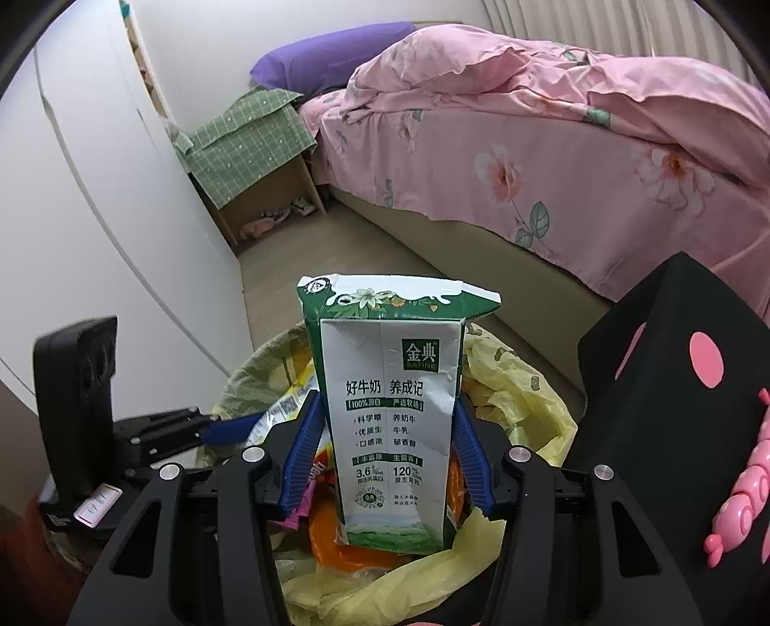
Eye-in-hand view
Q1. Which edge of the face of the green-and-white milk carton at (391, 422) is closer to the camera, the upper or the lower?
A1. The upper edge.

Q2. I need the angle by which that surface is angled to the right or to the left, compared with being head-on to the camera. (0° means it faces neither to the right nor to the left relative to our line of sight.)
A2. To the left by 1°.

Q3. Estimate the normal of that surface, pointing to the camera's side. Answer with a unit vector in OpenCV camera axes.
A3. x=-0.04, y=0.08, z=-1.00

